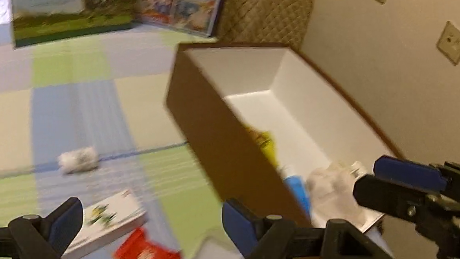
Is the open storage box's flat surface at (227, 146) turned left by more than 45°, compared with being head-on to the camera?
Yes

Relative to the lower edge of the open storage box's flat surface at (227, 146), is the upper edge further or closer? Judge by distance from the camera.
Closer

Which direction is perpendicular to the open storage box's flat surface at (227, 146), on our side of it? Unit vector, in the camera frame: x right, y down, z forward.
[-0.81, 0.17, -0.57]

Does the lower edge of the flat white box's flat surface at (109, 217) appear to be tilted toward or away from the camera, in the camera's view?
Toward

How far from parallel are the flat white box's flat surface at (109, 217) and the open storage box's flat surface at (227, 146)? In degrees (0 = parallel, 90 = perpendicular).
88°

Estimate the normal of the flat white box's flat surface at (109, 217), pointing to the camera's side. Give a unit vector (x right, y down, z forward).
[0.34, -0.70, -0.62]

